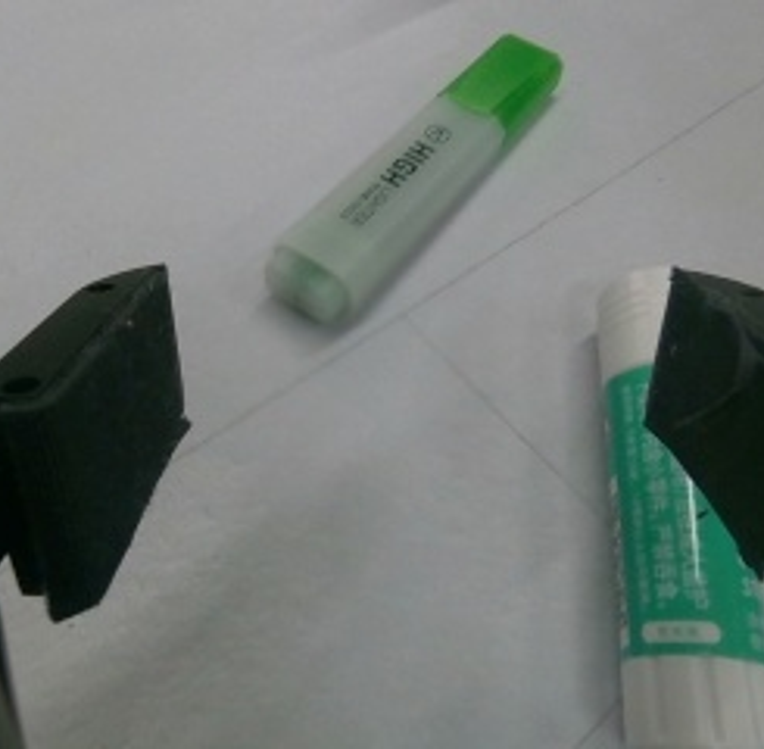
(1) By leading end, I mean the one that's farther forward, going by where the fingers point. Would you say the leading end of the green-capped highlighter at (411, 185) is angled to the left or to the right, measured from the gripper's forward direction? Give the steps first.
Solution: Ends: right (549, 48); left (288, 307)
Axis, left to right (right, down, forward): (0.57, -0.68, 0.46)
Fingers: (-0.02, -0.30, 0.95)
Result: to the right
